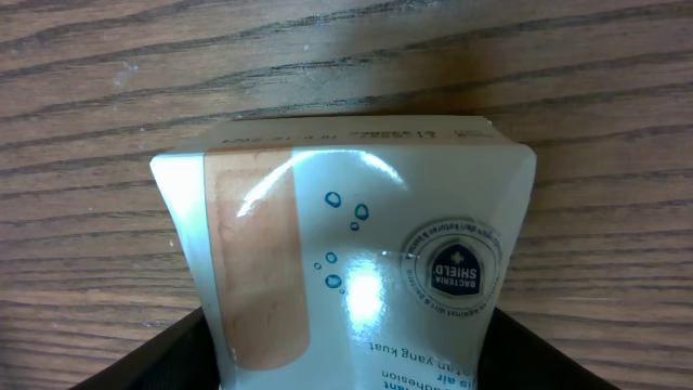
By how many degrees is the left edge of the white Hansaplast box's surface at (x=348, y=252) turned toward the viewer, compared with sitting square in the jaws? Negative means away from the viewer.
-7
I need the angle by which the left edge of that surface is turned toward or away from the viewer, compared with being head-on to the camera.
8 degrees away
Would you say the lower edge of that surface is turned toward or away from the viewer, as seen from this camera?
Away
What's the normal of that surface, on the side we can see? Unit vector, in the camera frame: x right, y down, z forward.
x=-0.12, y=0.30, z=-0.95
